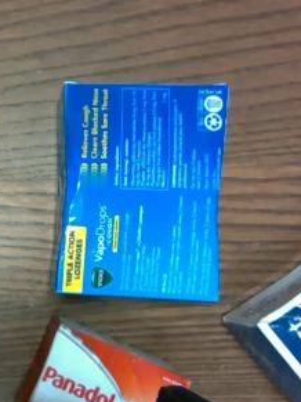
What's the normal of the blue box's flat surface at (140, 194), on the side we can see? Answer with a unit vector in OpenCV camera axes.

x=0.31, y=-0.14, z=-0.94

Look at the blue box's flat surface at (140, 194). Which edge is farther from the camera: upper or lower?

Upper.

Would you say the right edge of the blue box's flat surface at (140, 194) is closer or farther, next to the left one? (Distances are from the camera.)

Farther.

